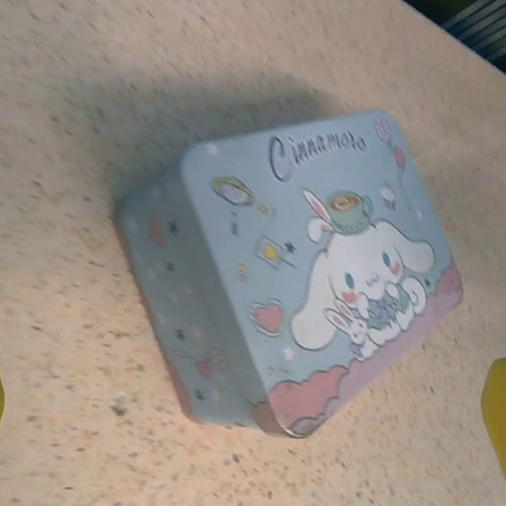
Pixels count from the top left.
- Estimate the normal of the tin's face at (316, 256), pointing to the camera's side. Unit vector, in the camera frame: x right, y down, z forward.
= (0.62, -0.21, -0.76)
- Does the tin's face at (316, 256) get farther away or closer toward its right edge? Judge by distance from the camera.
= Farther away.
